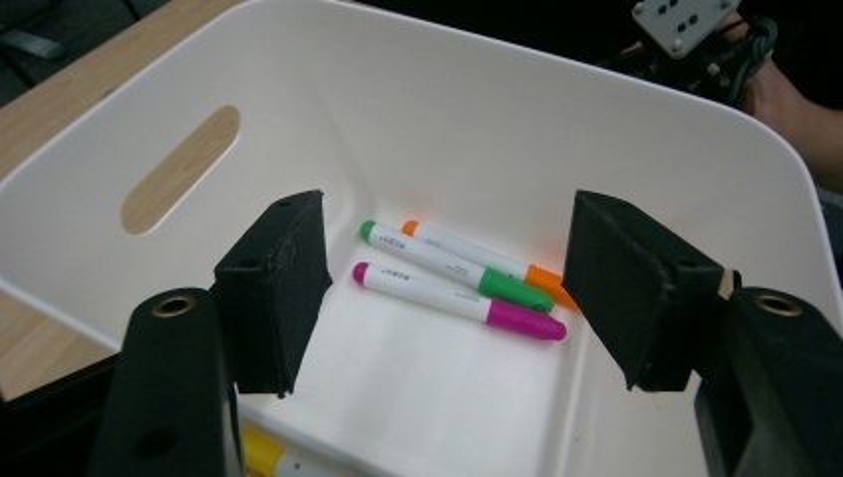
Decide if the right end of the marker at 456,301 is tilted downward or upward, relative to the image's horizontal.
down
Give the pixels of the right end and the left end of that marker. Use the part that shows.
566,333 and 353,271
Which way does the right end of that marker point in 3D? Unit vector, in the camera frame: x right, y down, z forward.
x=0.96, y=0.27, z=-0.11
